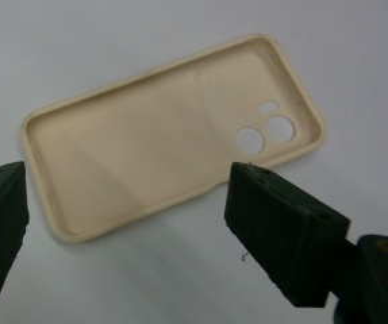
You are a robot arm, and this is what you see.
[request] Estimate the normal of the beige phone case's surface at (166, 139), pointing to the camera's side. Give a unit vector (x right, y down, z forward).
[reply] (0.28, -0.22, -0.94)
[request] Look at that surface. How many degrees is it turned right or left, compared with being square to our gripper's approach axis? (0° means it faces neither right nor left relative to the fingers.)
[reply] left by 2°
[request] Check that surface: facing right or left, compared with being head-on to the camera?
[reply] right
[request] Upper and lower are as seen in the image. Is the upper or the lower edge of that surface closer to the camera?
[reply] the lower edge
